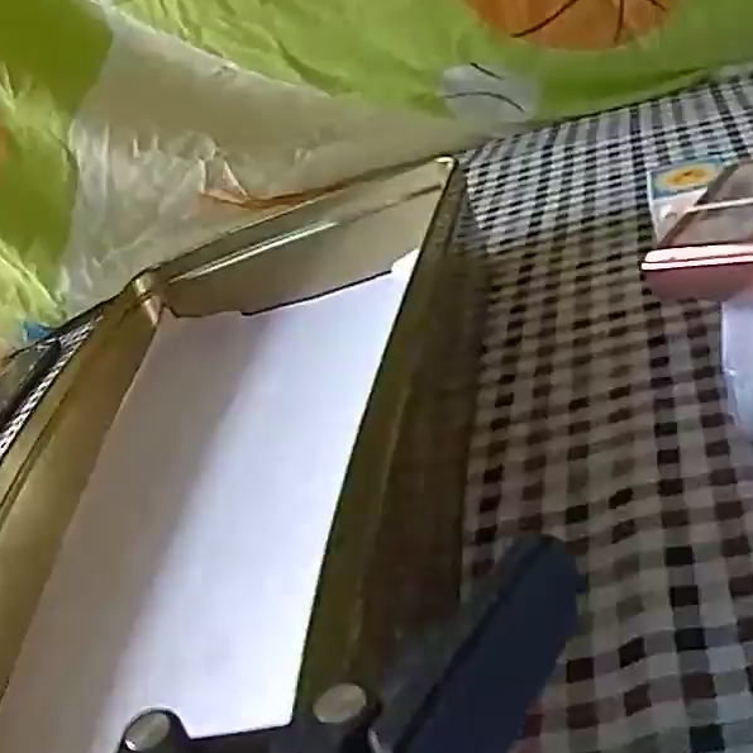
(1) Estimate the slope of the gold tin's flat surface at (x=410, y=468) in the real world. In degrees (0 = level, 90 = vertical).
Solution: 90 degrees
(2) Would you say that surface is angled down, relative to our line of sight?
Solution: no
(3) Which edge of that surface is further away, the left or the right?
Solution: the right edge
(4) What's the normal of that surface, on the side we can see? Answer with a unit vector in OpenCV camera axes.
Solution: x=0.88, y=-0.26, z=-0.40
